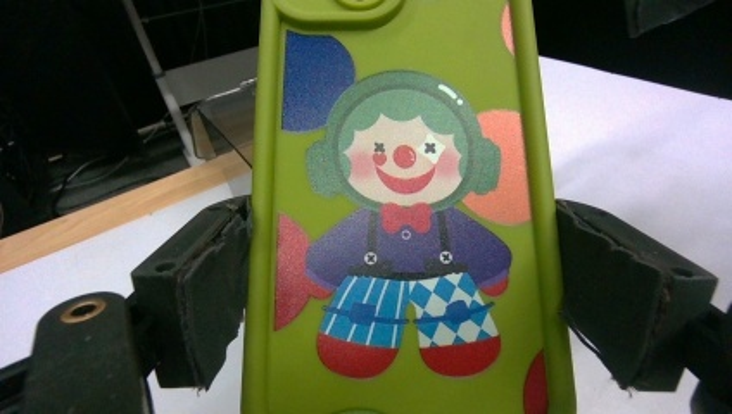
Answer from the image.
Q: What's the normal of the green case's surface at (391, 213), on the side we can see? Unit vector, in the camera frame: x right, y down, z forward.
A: x=-0.01, y=-0.18, z=-0.98
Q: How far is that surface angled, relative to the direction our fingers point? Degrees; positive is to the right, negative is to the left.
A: -1
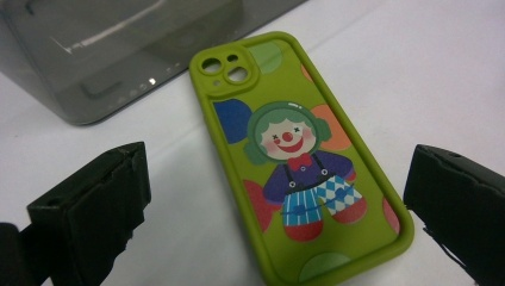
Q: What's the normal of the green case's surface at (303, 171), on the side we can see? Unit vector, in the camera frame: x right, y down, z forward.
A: x=0.00, y=-0.45, z=-0.89
